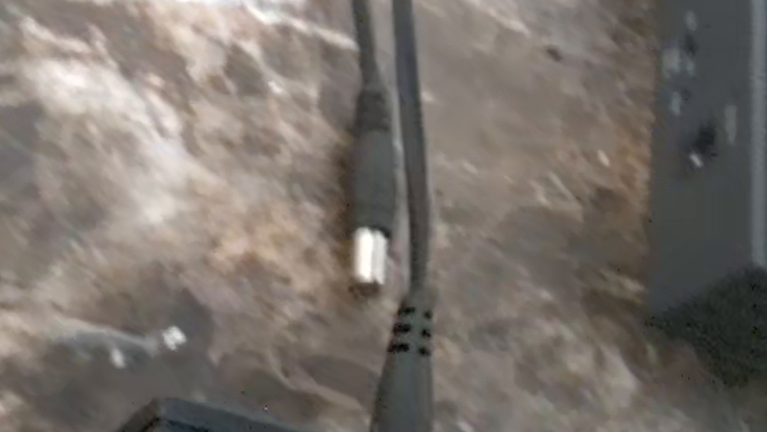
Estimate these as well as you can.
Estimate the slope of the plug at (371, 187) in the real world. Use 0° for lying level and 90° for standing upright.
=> 4°.
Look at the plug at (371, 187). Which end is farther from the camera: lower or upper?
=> Upper.
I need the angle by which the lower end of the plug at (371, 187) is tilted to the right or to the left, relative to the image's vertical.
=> 0°.
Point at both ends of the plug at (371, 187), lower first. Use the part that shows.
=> (372, 290) and (371, 81)
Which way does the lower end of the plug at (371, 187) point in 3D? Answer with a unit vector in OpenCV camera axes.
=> (0.01, 0.91, -0.41)
